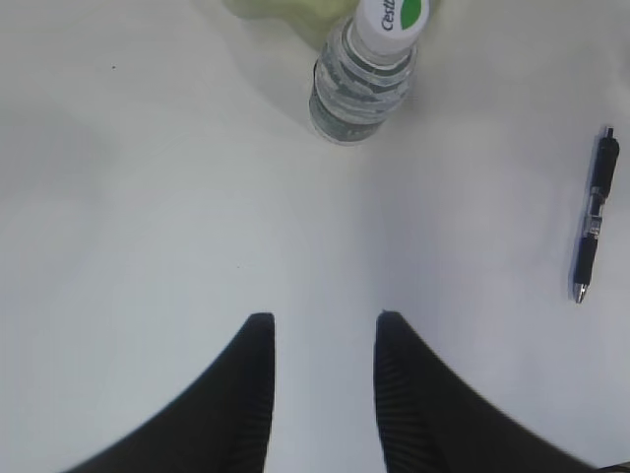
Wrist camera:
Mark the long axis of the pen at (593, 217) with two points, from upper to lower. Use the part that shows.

(612, 128) and (575, 302)

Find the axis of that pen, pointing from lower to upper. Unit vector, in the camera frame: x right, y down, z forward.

[0.23, -0.97, 0.00]

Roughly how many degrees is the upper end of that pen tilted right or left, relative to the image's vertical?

12° right

